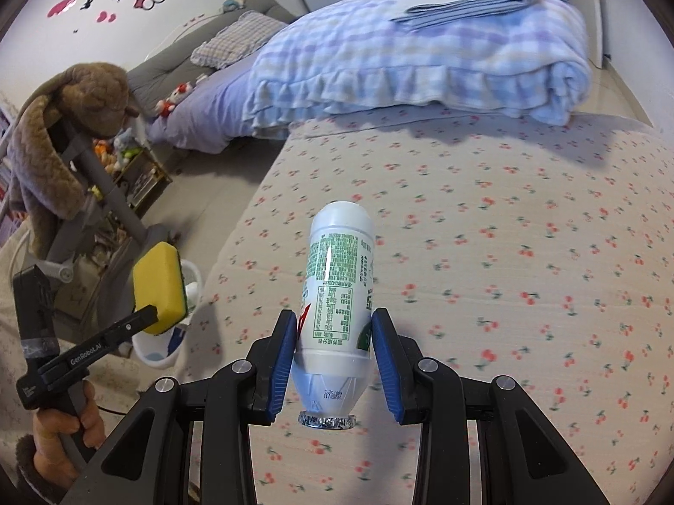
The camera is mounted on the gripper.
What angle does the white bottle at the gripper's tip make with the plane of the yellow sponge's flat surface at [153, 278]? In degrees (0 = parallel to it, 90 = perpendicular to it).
7°

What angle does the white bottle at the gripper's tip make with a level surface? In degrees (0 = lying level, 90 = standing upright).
4°

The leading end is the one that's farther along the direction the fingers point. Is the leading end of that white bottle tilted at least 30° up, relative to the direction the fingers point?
Yes

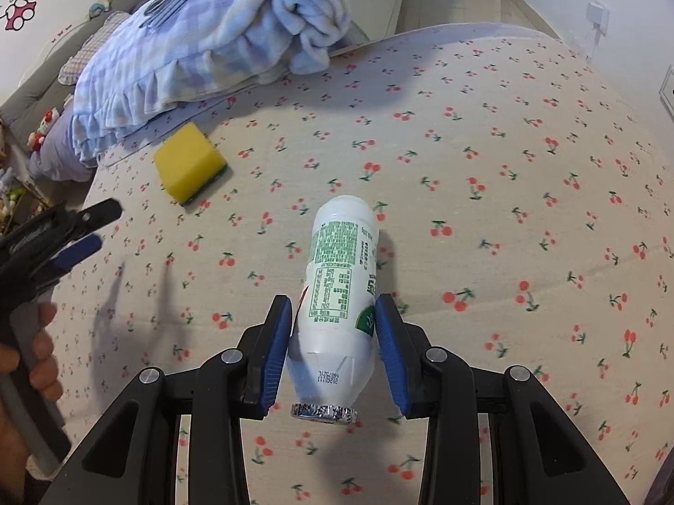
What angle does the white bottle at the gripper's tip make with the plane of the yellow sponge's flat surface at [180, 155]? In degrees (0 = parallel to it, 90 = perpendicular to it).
9°

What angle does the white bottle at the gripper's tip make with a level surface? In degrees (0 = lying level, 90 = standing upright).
7°

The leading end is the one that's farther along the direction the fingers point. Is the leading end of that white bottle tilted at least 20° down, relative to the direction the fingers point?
No

